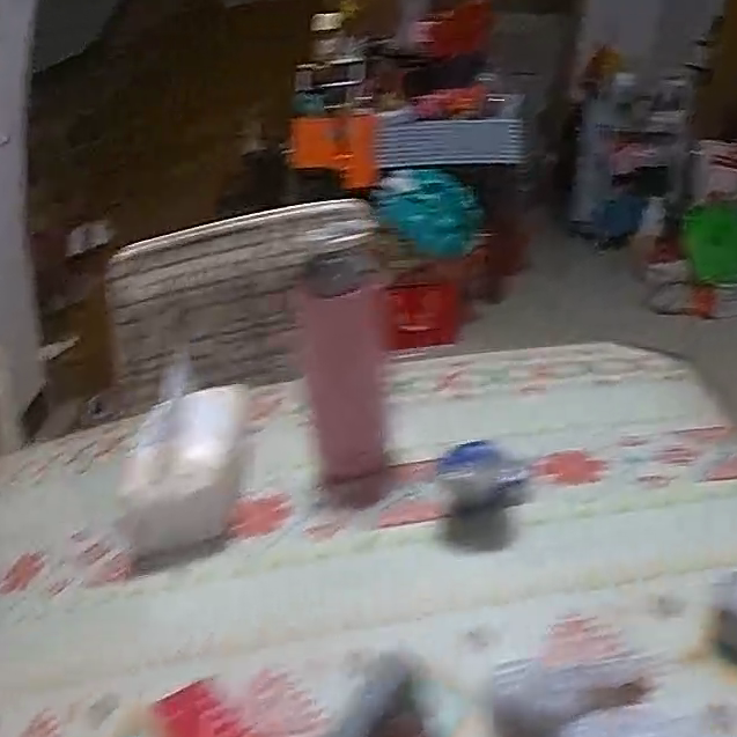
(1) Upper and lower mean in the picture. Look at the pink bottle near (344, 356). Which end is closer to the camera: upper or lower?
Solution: Upper.
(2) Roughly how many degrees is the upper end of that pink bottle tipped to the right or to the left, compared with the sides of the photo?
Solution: Left by 4 degrees.
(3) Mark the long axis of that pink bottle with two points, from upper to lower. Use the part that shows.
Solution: (340, 232) and (358, 481)
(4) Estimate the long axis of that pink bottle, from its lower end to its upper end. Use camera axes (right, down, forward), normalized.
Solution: [-0.11, -0.93, -0.35]
